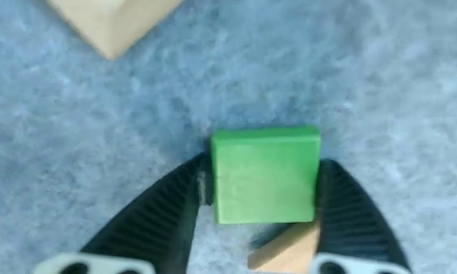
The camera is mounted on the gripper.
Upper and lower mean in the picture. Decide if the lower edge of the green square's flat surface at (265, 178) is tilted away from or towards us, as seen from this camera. Away.
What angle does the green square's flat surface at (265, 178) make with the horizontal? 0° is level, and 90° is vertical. 5°.
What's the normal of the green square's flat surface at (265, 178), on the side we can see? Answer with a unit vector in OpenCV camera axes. x=-0.02, y=0.47, z=-0.88
